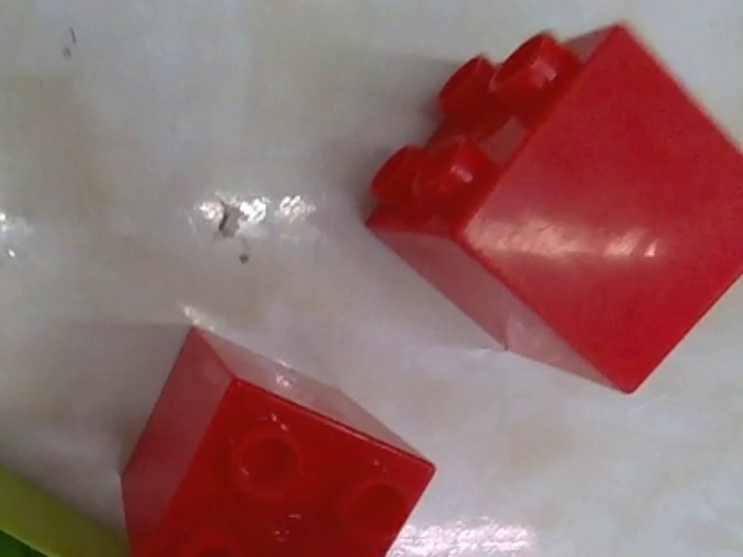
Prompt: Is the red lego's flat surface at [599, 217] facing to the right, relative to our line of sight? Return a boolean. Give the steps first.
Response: Normal (right, down, forward): (0.35, 0.12, -0.93)
Result: true

